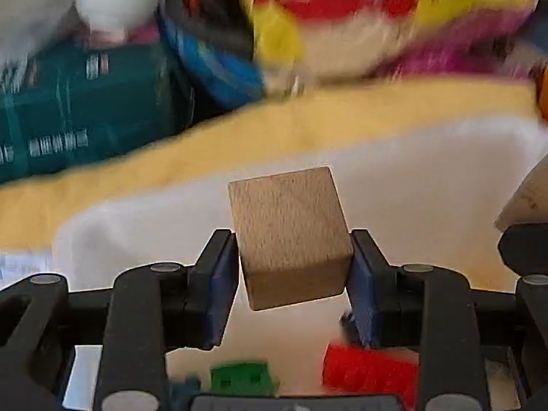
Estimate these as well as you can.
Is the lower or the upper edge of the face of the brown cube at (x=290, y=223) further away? The upper edge.
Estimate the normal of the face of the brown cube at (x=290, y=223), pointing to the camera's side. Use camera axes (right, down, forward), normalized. x=0.00, y=-0.40, z=-0.92
